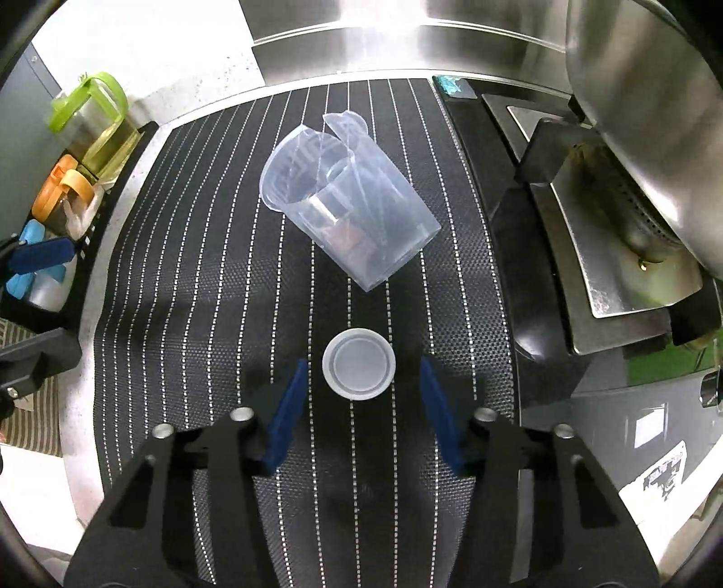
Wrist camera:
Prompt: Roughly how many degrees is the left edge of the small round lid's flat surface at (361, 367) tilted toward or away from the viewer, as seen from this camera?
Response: 11° away

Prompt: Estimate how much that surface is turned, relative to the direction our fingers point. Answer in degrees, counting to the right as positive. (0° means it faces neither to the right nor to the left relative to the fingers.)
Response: -13

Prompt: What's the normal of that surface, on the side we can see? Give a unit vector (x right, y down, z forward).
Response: (-0.20, -0.19, -0.96)

